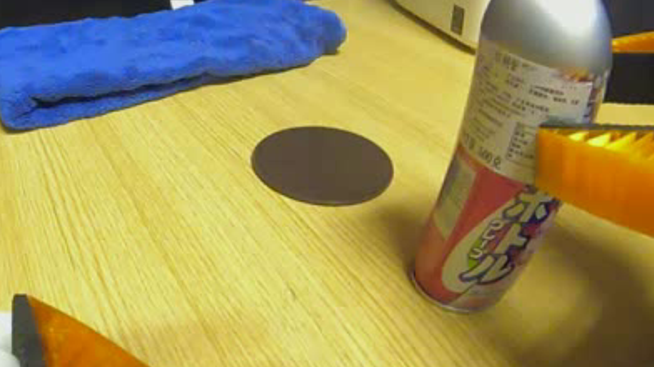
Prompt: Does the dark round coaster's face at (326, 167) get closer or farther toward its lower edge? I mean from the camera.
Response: Closer.

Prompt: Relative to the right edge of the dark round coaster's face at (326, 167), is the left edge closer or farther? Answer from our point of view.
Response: Closer.

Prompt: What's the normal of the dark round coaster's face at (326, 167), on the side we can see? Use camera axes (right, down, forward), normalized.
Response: (0.14, -0.80, -0.58)

